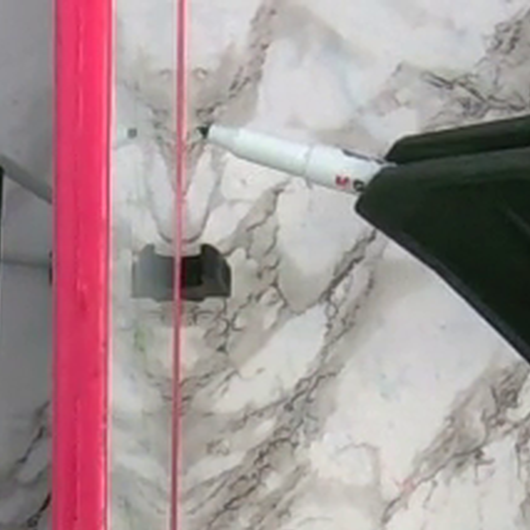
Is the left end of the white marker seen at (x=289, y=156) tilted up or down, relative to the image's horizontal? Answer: up
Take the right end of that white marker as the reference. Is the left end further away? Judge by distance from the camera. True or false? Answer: true
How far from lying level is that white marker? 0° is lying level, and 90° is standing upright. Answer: 46°
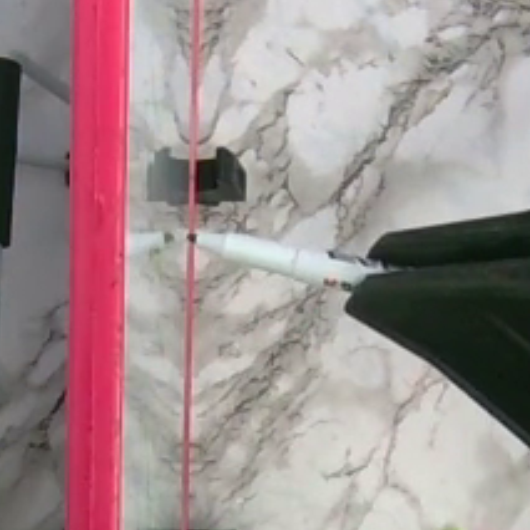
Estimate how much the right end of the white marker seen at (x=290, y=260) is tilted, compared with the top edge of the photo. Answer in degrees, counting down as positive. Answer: 12
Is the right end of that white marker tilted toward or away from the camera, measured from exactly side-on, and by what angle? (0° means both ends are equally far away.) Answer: 12° toward the camera
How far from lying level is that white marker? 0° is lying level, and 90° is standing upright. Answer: 45°
